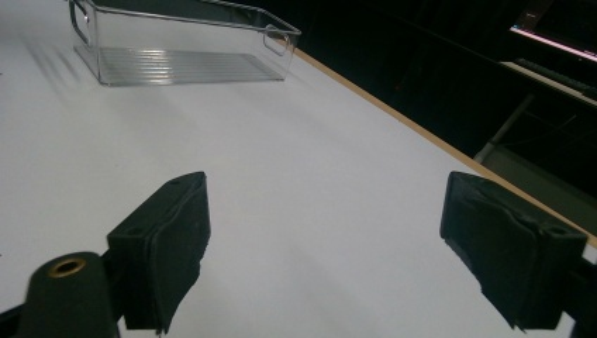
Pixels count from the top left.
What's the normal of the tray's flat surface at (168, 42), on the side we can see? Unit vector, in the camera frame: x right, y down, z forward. x=0.57, y=0.79, z=-0.23
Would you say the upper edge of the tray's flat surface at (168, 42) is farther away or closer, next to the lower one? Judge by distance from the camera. closer
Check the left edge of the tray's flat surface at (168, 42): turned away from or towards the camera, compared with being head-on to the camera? towards
